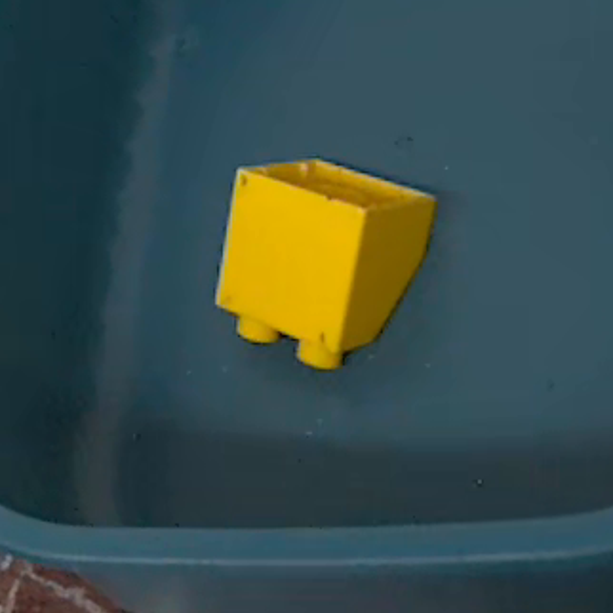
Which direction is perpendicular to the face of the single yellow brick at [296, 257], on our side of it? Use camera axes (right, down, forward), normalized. x=-0.48, y=0.15, z=-0.87
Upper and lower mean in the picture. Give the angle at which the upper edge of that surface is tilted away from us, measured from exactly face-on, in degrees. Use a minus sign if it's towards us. -8
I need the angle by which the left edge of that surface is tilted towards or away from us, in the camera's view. 29° away from us
